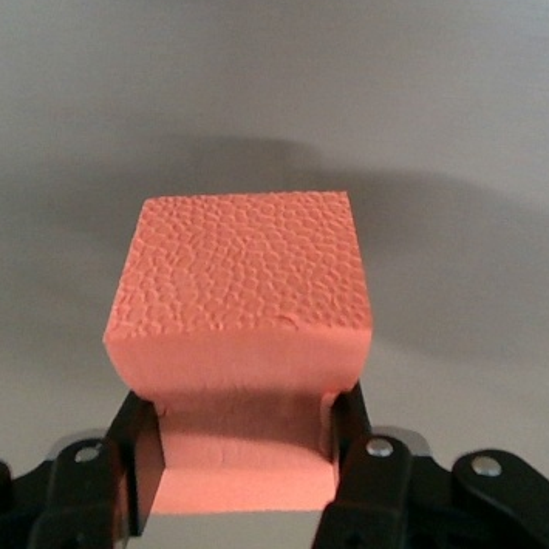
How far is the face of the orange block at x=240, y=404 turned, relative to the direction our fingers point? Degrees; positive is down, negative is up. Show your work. Normal (right, down, forward): [-0.01, 0.59, -0.81]
Fingers: [0.01, -0.27, 0.96]
Result: 21
